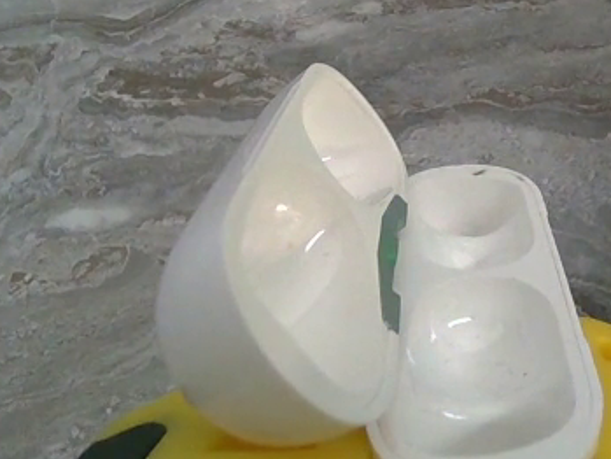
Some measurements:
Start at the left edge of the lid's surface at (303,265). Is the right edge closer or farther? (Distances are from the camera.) farther
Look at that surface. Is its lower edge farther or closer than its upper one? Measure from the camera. closer
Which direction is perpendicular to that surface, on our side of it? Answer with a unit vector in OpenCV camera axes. [0.64, -0.51, -0.57]
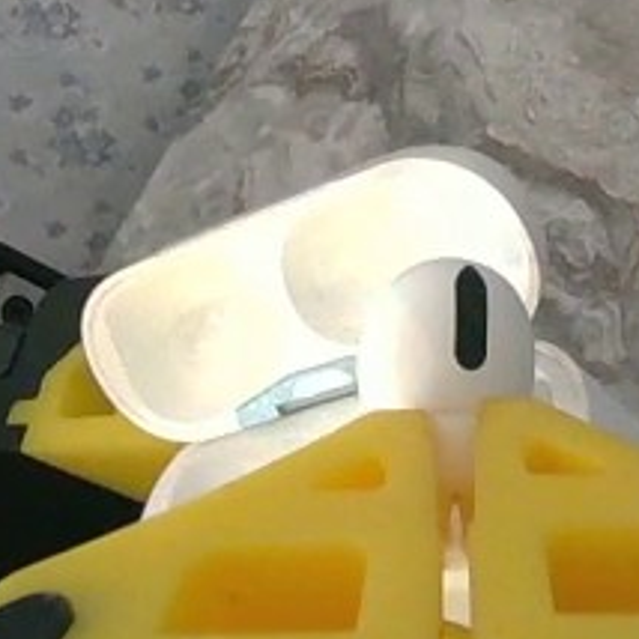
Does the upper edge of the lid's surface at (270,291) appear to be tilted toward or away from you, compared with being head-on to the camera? toward me
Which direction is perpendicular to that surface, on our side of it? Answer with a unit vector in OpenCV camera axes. [-0.36, 0.47, -0.81]
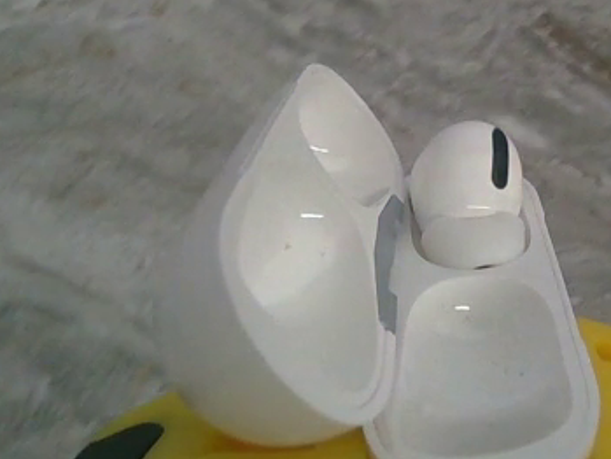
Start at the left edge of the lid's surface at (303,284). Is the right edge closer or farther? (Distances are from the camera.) farther
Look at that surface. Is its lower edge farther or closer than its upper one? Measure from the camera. closer
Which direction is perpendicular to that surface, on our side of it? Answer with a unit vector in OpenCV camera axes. [0.64, -0.43, -0.64]
